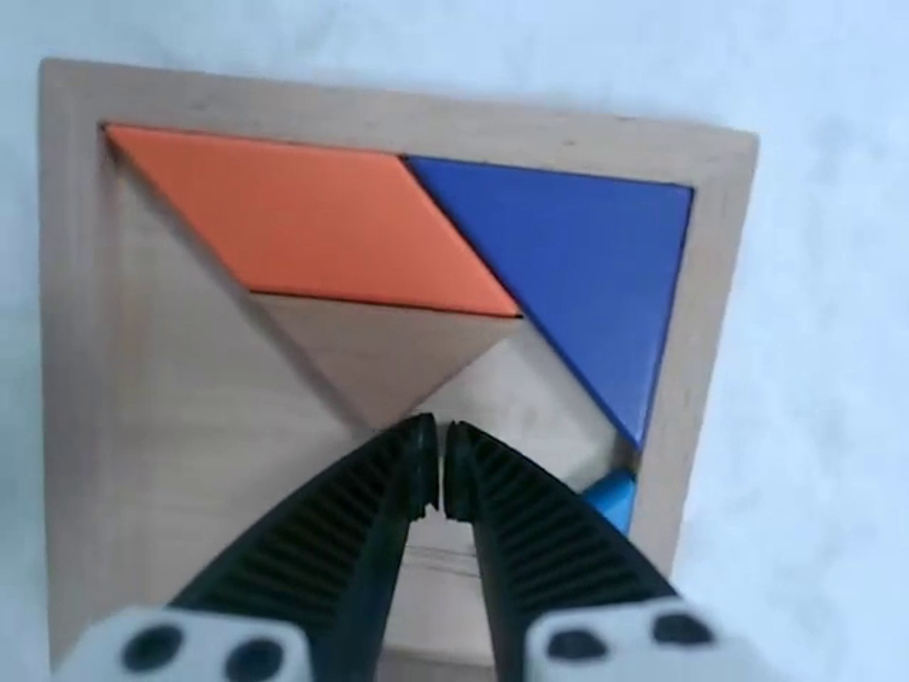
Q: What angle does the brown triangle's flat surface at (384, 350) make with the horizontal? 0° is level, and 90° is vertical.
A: 5°
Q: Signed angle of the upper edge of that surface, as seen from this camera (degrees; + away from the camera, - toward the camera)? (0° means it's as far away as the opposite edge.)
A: -19
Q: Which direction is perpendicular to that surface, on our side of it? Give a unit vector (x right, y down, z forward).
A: [-0.04, 0.31, -0.95]
